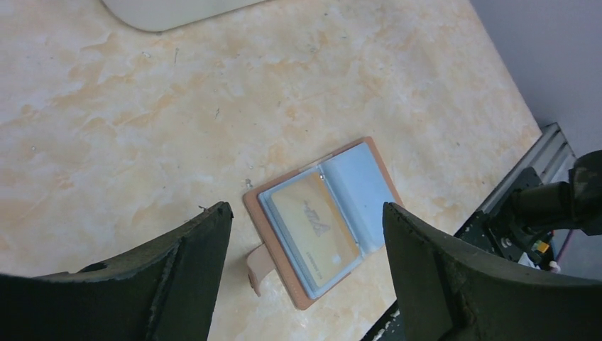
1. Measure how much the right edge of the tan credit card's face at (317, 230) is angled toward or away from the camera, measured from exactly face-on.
away by 31 degrees
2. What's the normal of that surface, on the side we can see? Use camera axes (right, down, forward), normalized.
(0.47, -0.28, -0.83)
